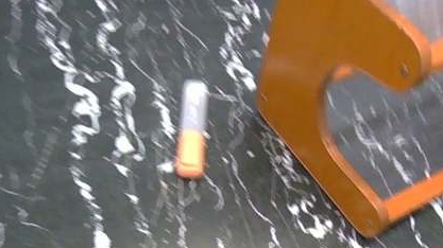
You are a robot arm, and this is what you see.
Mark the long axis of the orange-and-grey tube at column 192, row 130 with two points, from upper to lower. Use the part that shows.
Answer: column 196, row 80 and column 189, row 178
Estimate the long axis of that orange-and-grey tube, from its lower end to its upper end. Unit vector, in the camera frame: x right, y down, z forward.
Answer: [0.02, -0.69, 0.72]
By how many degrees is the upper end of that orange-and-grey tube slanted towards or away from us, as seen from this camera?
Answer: 46 degrees away
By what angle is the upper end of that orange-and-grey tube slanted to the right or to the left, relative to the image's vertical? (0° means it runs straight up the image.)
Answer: 4 degrees right
